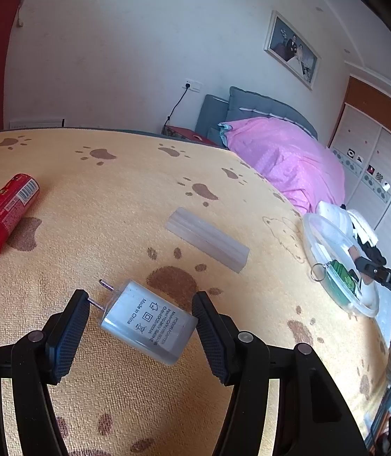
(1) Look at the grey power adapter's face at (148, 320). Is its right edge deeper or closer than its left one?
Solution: deeper
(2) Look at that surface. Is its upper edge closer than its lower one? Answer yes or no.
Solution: no
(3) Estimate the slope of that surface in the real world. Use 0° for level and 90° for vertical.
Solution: 9°
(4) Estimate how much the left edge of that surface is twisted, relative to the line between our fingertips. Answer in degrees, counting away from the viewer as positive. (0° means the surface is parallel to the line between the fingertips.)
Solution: -7
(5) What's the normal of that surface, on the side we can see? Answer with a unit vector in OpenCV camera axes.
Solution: (0.32, -0.65, -0.69)
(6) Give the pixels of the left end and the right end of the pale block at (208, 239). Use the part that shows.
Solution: (170, 214) and (245, 264)
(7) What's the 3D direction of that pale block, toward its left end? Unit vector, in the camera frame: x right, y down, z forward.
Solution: (-0.84, -0.54, 0.09)
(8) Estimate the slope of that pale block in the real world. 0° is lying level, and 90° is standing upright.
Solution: 1°
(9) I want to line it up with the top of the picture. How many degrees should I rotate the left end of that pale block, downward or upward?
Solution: turn it 34° down
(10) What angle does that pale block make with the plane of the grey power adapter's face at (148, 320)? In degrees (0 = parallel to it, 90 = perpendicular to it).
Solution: 1°
